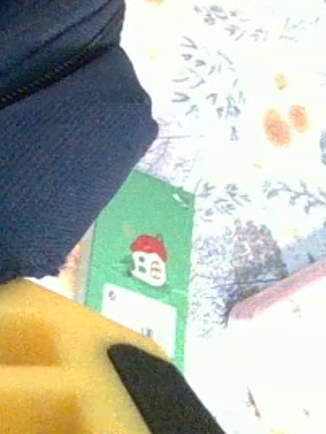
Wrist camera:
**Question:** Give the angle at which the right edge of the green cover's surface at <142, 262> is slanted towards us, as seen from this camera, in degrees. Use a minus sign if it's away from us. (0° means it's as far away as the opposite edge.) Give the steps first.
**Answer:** Normal (right, down, forward): [0.72, -0.10, -0.69]
Result: -44

